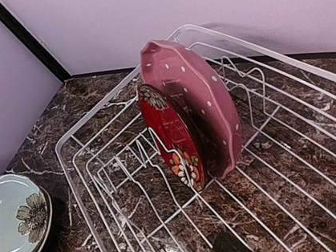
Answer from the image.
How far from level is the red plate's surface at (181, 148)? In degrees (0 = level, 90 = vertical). 69°
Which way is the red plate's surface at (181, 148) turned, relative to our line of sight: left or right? left
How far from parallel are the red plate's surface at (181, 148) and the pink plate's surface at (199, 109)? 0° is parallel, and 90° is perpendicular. 4°
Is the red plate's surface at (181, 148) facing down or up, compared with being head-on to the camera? down
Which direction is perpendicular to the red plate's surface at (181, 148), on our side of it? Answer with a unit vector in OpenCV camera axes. (-0.86, 0.41, -0.31)
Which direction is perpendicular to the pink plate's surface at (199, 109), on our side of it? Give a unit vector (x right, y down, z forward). (-0.86, 0.36, -0.35)
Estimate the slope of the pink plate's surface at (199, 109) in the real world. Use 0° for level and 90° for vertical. 66°
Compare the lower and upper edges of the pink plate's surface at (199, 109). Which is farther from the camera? lower
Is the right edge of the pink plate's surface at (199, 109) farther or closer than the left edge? closer
